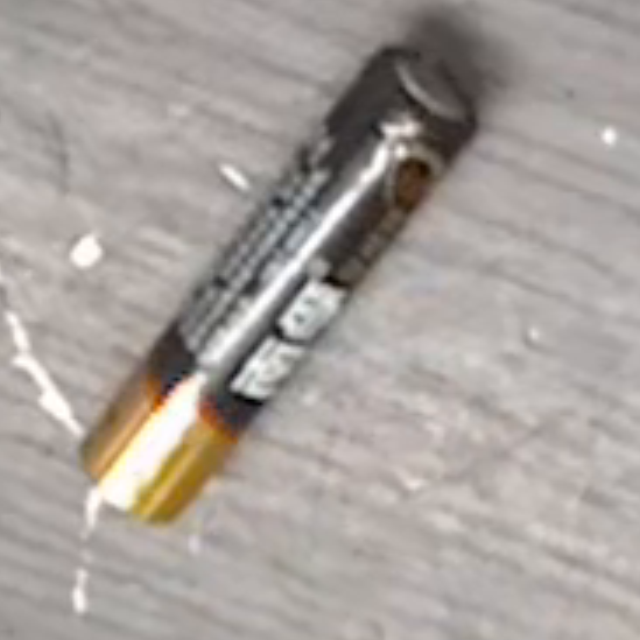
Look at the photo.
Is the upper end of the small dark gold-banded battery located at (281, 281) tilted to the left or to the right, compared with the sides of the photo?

right

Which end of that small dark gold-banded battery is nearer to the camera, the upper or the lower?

upper

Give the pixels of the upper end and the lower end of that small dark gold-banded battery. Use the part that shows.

(448, 55) and (108, 515)

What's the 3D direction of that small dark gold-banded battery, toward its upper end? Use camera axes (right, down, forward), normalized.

(0.57, -0.73, -0.36)

